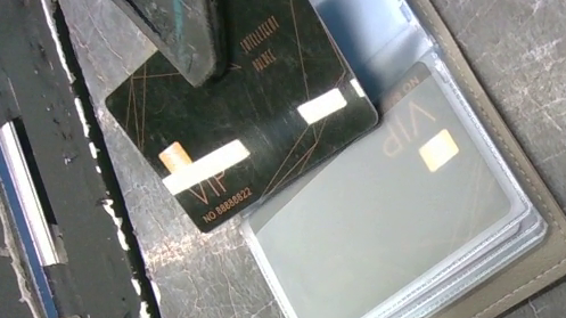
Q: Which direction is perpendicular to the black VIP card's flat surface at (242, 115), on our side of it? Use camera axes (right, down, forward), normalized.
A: x=-0.53, y=0.19, z=-0.83
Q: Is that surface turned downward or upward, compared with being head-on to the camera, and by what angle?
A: Down by 9°.
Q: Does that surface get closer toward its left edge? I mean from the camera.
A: No.
